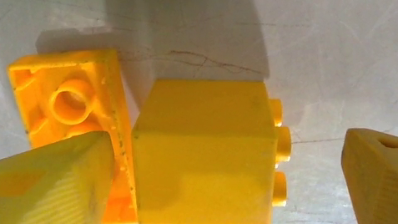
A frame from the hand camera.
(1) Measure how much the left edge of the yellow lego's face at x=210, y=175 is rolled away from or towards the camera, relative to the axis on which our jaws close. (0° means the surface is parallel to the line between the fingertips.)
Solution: Away from the camera by 1 degree
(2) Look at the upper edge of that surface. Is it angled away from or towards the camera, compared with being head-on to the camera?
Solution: Towards the camera
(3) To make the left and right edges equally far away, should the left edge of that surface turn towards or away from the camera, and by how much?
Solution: Turn it towards the camera by 4 degrees
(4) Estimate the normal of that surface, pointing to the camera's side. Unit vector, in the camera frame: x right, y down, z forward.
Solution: [-0.08, 0.49, -0.87]
